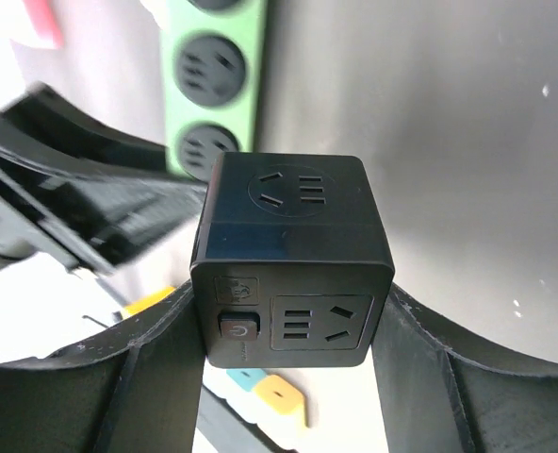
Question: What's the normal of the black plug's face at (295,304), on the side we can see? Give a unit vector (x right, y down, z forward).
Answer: (0.01, 0.63, -0.78)

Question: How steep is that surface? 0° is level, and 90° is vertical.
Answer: 48°

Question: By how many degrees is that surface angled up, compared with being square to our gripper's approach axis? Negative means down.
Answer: 11

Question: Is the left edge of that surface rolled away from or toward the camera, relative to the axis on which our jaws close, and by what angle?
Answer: Toward by 3°

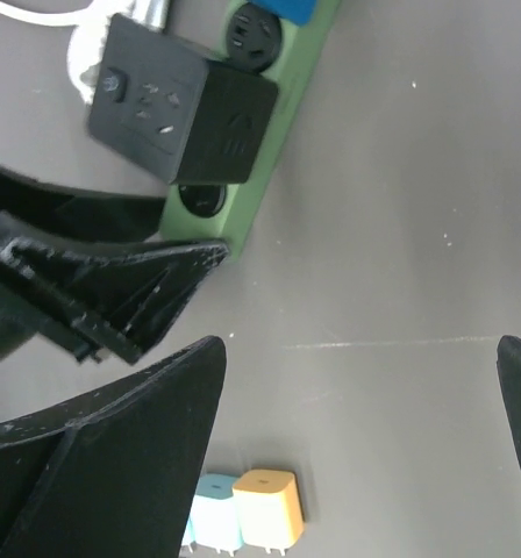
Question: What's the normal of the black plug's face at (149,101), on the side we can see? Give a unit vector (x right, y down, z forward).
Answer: (-0.54, 0.19, -0.82)

